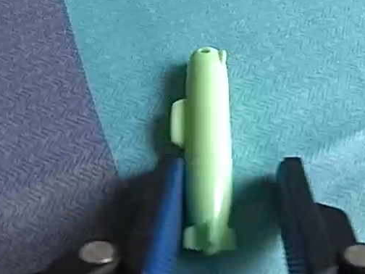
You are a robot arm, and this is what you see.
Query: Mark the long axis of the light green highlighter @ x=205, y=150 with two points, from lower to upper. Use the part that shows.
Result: x=210, y=254 and x=201, y=46
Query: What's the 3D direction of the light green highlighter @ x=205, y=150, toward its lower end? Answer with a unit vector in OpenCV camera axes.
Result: [0.01, 0.91, -0.42]
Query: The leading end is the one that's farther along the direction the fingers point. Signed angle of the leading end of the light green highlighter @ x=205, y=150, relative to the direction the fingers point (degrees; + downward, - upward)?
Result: -40
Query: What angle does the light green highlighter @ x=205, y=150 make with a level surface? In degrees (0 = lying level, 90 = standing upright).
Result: 3°
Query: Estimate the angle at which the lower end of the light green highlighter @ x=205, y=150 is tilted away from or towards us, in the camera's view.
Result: 25° towards
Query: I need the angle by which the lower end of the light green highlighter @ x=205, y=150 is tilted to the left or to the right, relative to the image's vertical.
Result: 2° right
